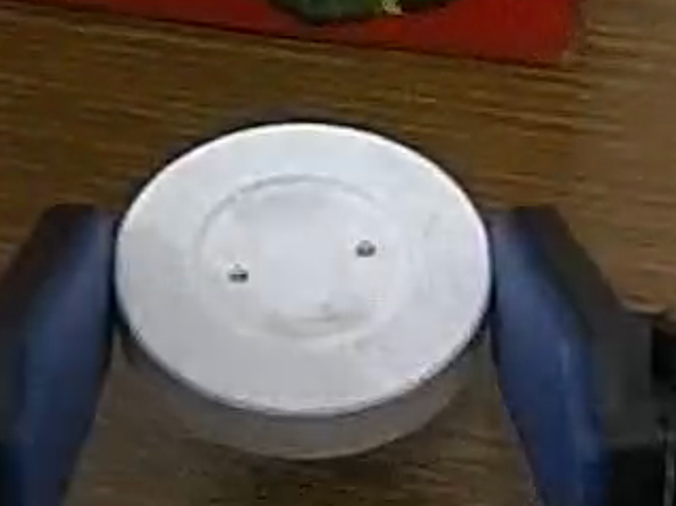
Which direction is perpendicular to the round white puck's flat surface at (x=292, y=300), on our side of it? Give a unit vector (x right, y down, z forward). (-0.03, -0.64, -0.77)
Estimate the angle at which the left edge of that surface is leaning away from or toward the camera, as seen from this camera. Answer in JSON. {"direction": "away", "degrees": 4}
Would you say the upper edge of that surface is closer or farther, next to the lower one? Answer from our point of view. farther
